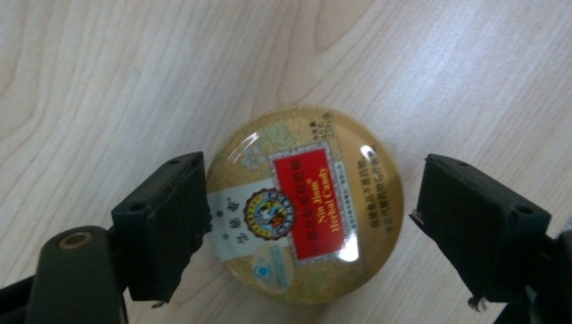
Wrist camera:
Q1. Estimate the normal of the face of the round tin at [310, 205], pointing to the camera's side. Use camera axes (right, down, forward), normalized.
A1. [-0.05, 0.06, -1.00]

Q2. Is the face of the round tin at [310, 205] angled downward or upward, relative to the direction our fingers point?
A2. up

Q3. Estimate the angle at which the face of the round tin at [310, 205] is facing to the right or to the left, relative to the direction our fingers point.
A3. 3° left

